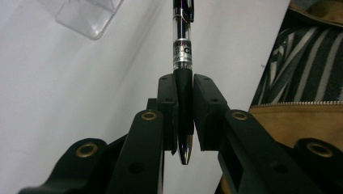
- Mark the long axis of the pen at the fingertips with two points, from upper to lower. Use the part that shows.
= (x=180, y=0) and (x=186, y=164)
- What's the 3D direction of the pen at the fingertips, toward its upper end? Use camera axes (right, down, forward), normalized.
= x=-0.03, y=-1.00, z=0.09
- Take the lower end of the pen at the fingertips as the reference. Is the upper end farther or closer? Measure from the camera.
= farther
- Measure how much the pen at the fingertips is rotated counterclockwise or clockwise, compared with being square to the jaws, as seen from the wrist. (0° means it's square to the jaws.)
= CCW by 2 degrees
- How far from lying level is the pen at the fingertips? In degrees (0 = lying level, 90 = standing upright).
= 5 degrees
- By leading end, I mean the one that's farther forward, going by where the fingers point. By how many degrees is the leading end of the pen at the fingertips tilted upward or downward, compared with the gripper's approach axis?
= up by 67 degrees
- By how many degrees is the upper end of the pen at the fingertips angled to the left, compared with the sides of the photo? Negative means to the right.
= 2
